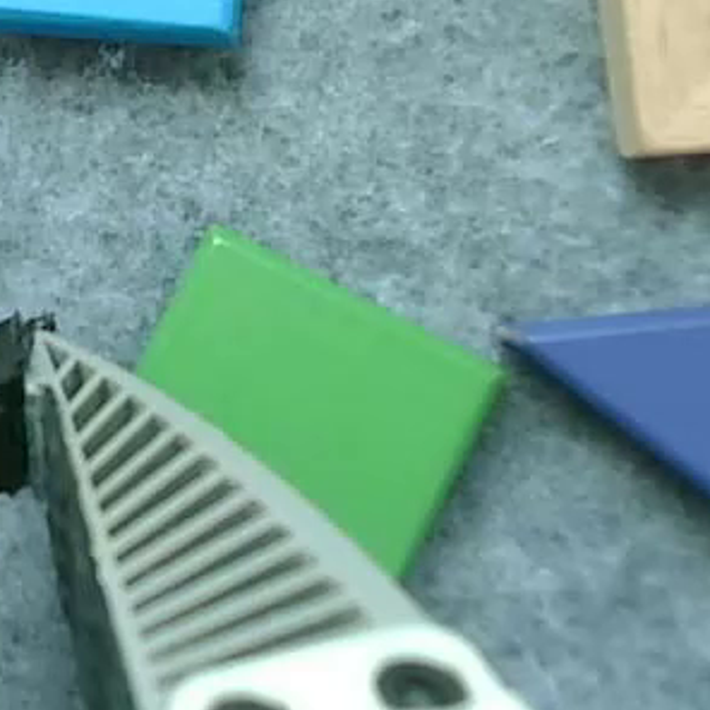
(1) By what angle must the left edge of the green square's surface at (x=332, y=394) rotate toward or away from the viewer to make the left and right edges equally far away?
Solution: Turn it 2 deg away from the viewer
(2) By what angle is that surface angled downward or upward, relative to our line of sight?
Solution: 7 deg down
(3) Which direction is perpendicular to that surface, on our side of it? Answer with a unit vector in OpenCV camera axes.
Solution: [0.06, 0.08, -1.00]
